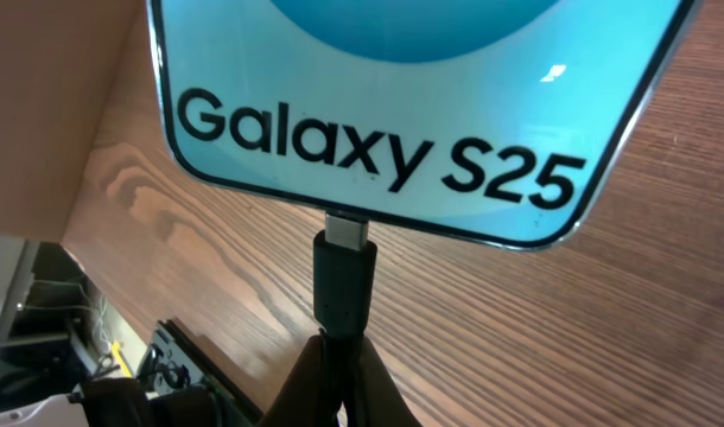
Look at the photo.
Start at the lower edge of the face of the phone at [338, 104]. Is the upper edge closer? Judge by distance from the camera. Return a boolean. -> true
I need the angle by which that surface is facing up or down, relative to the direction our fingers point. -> down by 1°
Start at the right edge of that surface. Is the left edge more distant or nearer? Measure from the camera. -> more distant
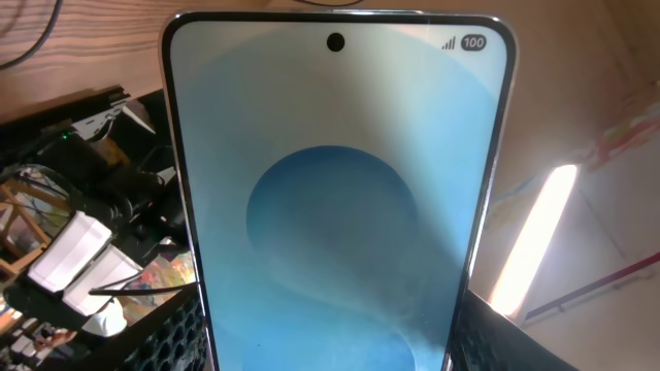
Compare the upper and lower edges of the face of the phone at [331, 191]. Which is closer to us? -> upper
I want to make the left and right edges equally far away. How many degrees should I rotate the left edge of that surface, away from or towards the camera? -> turn it towards the camera by 1°
